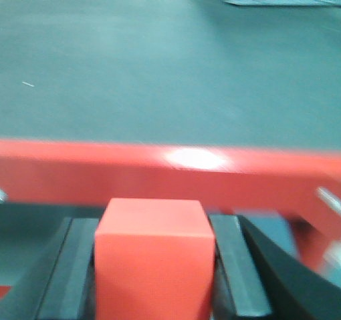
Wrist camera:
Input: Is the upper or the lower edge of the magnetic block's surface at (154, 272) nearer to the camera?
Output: upper
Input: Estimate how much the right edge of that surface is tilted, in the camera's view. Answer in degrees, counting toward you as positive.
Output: 0
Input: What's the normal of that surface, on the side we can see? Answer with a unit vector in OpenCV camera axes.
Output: (0.04, 0.27, -0.96)
